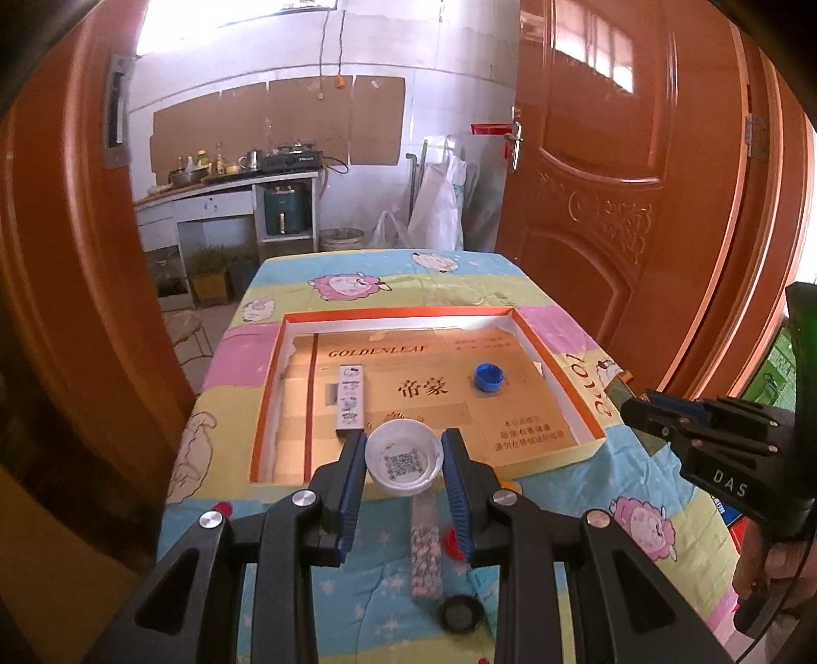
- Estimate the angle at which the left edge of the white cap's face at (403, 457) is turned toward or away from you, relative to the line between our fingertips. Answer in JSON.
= {"direction": "toward", "degrees": 4}
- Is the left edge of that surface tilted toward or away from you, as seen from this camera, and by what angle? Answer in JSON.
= {"direction": "toward", "degrees": 4}
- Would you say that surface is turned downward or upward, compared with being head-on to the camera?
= Up.
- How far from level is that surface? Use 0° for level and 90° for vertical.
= 22 deg.
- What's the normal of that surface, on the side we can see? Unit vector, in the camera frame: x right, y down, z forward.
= x=0.09, y=-0.55, z=-0.83
